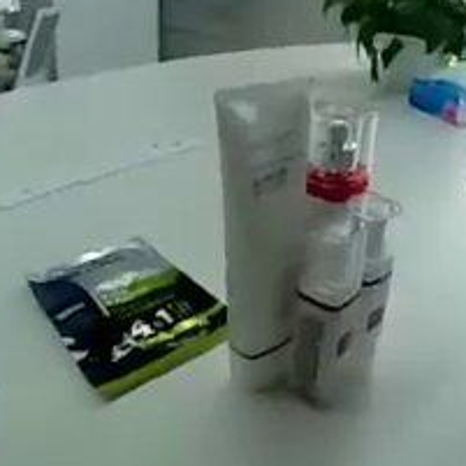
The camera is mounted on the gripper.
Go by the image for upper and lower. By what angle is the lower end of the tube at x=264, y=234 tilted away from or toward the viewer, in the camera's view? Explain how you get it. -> Ends: lower x=256, y=390; upper x=273, y=78
Axis, upper to lower (right, down, forward): x=-0.02, y=0.90, z=0.44
Result: 29° away
